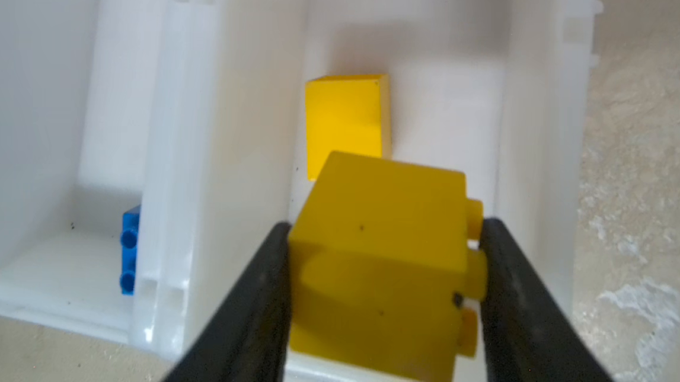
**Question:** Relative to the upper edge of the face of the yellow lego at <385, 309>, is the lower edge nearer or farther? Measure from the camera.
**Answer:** farther

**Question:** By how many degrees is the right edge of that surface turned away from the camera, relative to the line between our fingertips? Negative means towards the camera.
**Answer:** -9

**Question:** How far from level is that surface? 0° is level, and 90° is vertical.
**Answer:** 11°

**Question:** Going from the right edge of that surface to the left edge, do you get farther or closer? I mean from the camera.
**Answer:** farther

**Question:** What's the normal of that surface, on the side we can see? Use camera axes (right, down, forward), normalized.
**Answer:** (-0.25, 0.48, -0.84)

